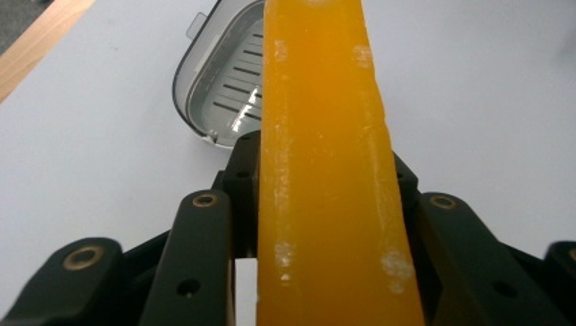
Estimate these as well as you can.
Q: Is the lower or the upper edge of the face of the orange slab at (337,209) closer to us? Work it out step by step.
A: Normal (right, down, forward): x=0.00, y=-0.38, z=-0.92
Result: the lower edge
